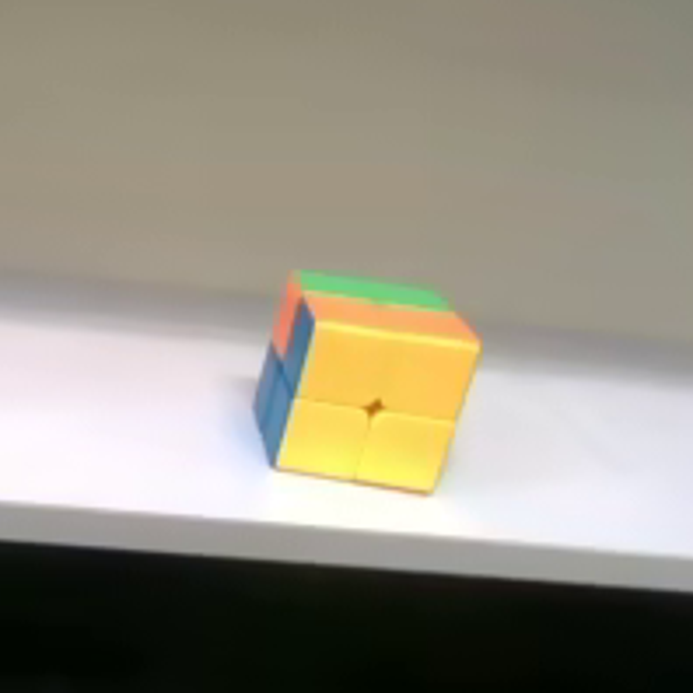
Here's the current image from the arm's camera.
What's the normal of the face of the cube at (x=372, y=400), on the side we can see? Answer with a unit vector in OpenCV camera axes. [0.10, 0.44, -0.89]
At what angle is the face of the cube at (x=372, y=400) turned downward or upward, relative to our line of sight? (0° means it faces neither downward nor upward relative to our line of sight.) 29° down
